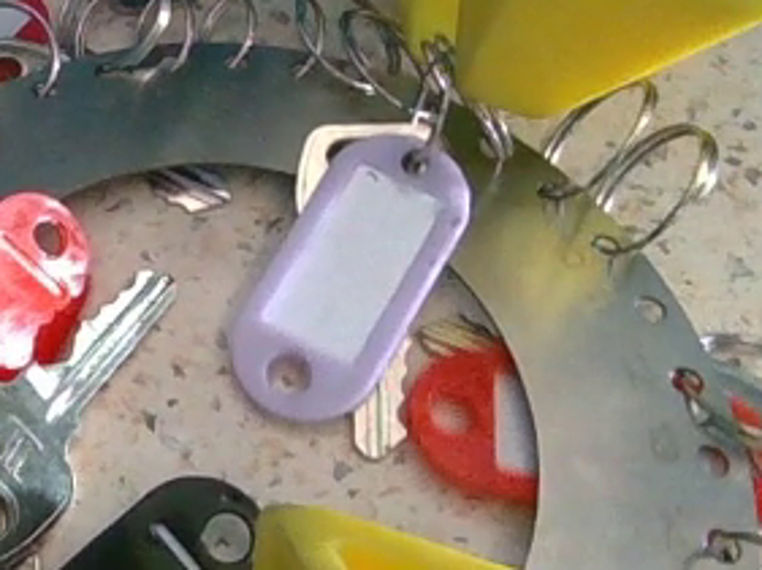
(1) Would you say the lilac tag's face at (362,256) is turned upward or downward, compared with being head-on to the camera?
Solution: Up.
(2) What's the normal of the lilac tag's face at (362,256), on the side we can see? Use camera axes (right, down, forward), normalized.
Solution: [0.13, -0.37, -0.92]
